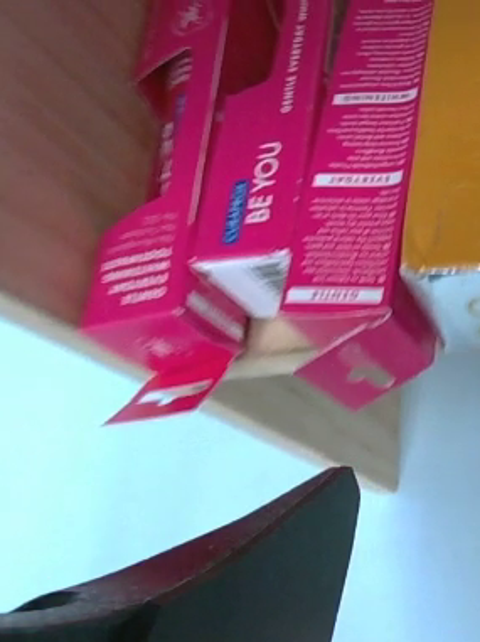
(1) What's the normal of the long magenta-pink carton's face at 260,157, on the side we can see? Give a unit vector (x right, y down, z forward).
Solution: [-0.56, -0.43, -0.71]
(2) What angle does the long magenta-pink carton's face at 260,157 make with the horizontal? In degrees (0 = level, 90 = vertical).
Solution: 1 degree
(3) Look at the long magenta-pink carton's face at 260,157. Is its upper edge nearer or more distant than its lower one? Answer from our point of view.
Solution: more distant
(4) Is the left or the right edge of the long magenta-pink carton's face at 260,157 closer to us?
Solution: right
